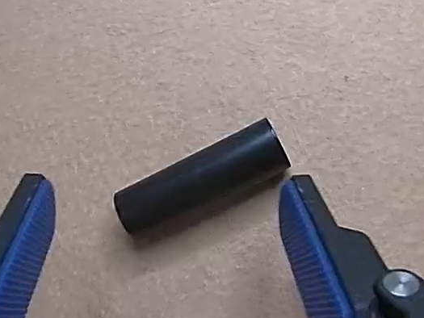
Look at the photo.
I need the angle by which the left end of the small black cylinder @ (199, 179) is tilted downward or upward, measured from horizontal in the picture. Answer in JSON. {"direction": "down", "degrees": 24}
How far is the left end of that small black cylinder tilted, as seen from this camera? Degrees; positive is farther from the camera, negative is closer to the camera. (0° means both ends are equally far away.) 8
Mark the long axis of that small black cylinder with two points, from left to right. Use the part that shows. (117, 215) and (279, 141)
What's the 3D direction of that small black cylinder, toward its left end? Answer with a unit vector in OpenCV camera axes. x=-0.90, y=0.42, z=0.09
